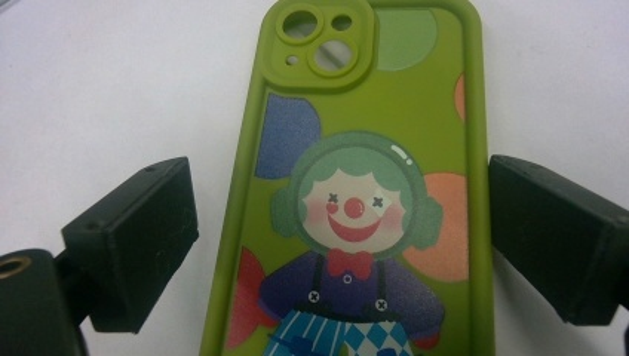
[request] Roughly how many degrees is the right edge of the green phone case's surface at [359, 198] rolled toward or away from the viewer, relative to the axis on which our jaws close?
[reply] 8 deg toward
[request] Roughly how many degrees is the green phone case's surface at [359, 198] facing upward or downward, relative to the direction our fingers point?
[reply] 35 deg up
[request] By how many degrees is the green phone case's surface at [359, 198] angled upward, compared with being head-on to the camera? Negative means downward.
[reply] 14
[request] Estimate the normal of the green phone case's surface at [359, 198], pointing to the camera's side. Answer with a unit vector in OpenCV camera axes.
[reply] (-0.12, -0.30, -0.95)
